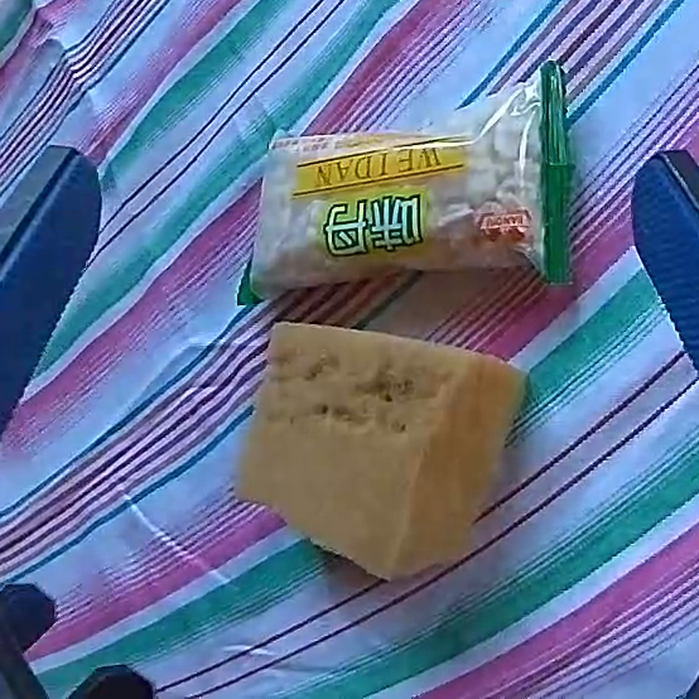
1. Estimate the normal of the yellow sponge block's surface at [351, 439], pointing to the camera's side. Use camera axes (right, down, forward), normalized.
[-0.66, -0.20, -0.73]
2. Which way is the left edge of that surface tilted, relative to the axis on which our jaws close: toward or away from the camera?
away
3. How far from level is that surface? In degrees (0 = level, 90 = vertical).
11 degrees
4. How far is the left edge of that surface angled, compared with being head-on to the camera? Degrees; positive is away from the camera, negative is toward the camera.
41
